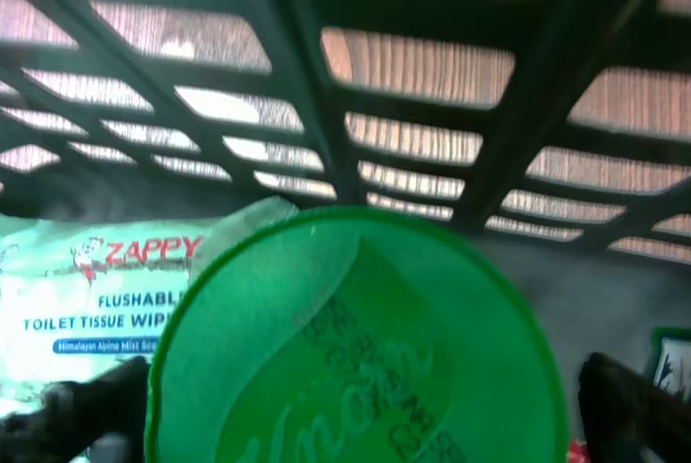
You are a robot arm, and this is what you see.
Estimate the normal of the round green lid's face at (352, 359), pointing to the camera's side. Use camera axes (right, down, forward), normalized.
(-0.17, -0.13, -0.98)
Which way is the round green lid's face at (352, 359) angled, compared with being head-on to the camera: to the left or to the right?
Left
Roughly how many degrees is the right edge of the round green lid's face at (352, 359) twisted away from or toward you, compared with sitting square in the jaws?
7 degrees toward
